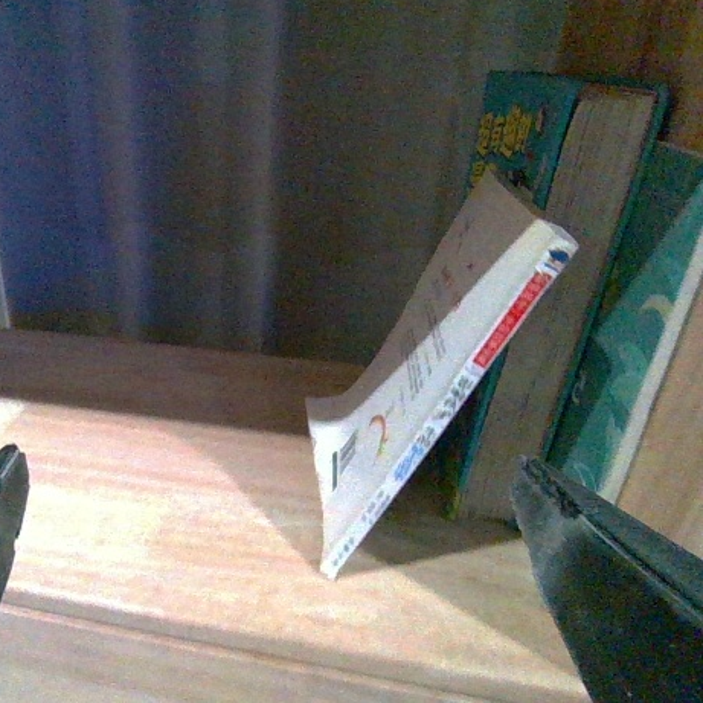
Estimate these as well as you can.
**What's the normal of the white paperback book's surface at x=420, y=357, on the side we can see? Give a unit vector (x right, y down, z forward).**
[-0.88, -0.41, -0.21]

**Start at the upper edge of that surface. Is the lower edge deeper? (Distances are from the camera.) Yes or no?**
no

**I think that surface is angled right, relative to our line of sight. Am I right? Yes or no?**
no

